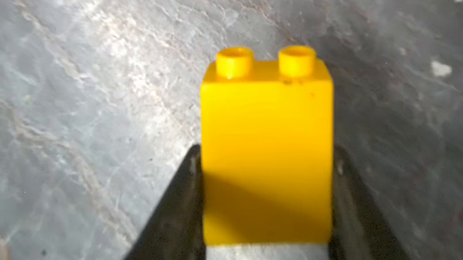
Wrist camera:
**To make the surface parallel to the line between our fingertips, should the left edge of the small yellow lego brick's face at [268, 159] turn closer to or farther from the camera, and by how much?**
turn it 2 degrees farther from the camera

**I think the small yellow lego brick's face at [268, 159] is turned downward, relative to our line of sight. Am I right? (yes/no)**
yes

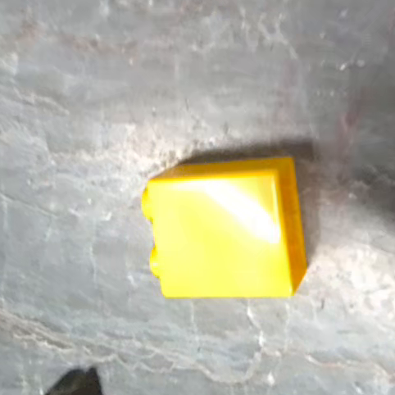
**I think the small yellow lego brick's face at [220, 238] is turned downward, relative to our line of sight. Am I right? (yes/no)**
yes

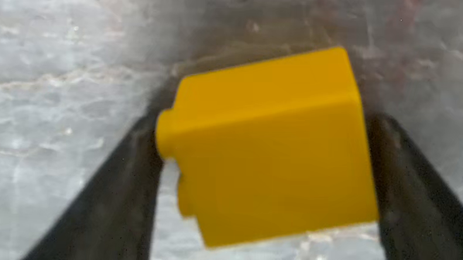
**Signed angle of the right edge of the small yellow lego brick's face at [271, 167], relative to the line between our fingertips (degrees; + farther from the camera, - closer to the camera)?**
-1

